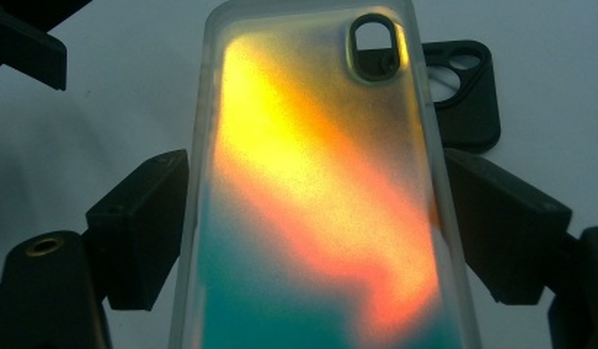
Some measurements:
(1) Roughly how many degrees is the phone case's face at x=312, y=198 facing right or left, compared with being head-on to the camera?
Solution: 0 degrees
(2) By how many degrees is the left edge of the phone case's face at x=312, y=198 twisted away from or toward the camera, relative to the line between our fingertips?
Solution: 5 degrees away from the camera
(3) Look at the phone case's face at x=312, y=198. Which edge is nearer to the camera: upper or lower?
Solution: the lower edge
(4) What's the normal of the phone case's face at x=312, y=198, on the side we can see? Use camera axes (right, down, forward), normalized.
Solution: [-0.04, -0.32, -0.95]
